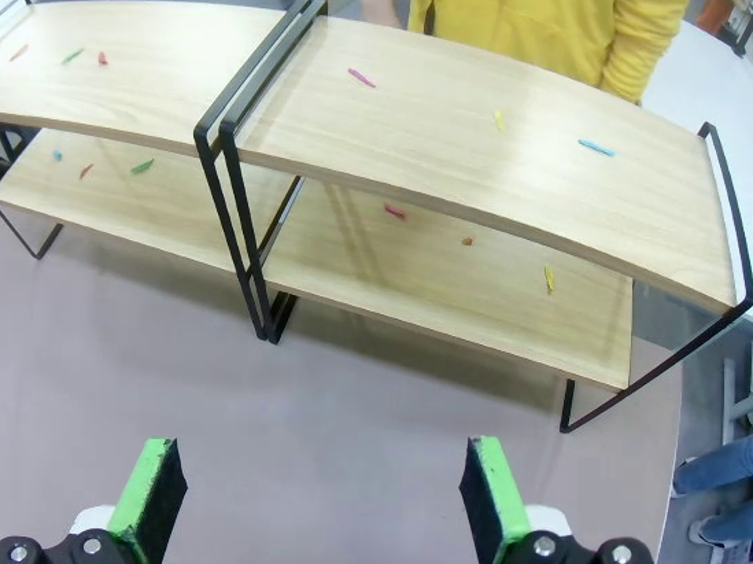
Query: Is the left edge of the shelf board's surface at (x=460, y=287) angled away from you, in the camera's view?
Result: No
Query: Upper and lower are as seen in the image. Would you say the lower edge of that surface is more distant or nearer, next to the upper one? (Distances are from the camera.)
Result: Nearer
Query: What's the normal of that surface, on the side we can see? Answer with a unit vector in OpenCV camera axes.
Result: x=0.09, y=-0.50, z=-0.86
